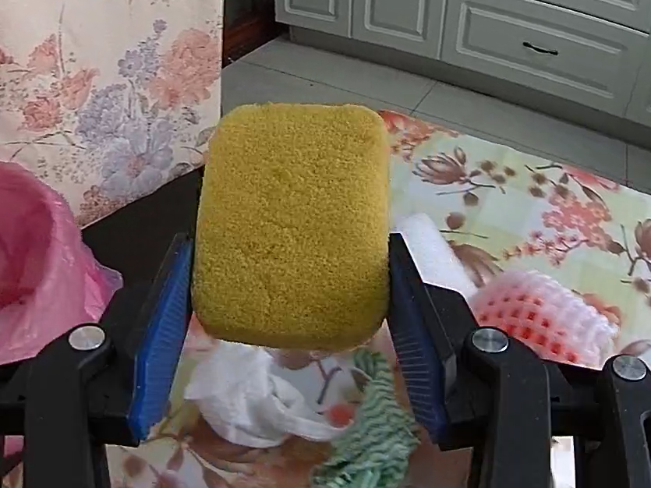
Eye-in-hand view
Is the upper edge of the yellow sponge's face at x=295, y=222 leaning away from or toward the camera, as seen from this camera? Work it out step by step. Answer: Normal (right, down, forward): x=0.01, y=-0.37, z=-0.93
Result: Away.
